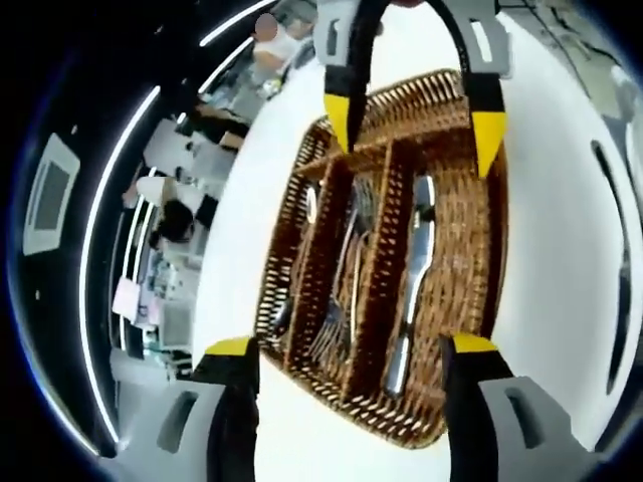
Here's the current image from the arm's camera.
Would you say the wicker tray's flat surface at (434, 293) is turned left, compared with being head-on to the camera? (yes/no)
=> Yes.
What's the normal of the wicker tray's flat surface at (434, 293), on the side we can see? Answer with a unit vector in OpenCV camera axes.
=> (-0.68, -0.24, -0.70)
